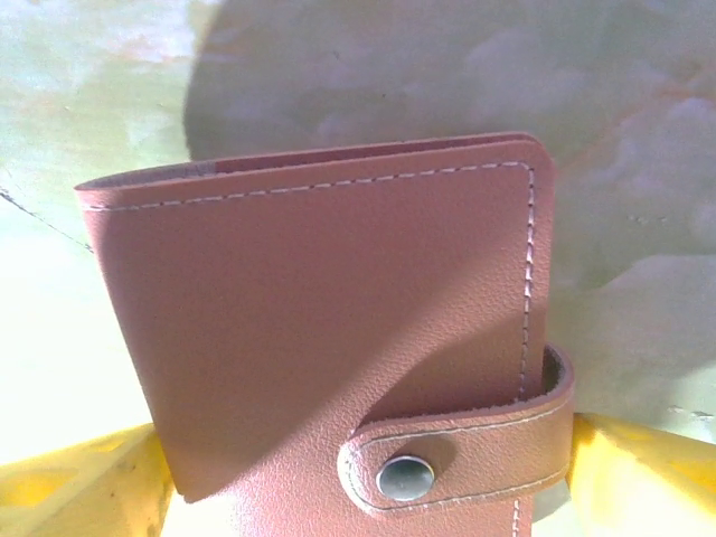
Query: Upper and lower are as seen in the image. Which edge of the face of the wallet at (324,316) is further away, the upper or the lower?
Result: the lower edge
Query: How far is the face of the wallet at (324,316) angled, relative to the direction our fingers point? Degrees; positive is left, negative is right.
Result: -2
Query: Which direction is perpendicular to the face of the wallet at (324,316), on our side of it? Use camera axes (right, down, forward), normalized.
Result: [0.03, 0.37, -0.93]
